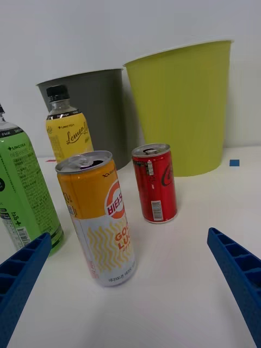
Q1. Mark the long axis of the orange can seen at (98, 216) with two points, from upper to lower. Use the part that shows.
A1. (81, 154) and (117, 284)

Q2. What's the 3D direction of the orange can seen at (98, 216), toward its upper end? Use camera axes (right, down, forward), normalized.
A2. (-0.18, -0.91, -0.38)

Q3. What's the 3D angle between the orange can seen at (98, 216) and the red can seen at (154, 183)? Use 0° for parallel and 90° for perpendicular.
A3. 1 deg.

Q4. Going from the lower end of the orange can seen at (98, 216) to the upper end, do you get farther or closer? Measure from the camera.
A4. Closer.

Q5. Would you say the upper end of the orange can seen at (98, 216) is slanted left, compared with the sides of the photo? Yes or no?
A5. Yes.

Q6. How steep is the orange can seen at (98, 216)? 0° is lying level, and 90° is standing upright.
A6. 90 deg.

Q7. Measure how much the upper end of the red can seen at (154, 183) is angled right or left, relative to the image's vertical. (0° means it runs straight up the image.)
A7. 9 deg left.

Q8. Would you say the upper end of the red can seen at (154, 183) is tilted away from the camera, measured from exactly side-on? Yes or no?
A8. No.

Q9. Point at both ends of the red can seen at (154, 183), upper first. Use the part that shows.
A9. (148, 144) and (161, 222)

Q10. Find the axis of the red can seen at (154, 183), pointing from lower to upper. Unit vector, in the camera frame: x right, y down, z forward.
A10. (-0.19, -0.91, -0.36)

